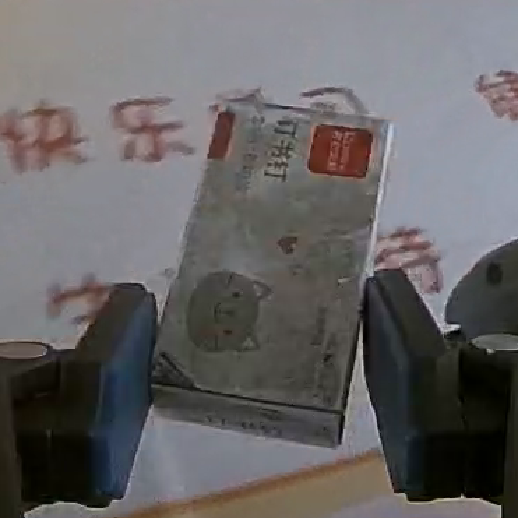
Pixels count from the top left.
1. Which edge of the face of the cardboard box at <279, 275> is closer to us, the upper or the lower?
The lower edge
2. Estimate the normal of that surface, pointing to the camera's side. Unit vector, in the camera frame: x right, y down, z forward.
[0.00, -0.54, -0.84]
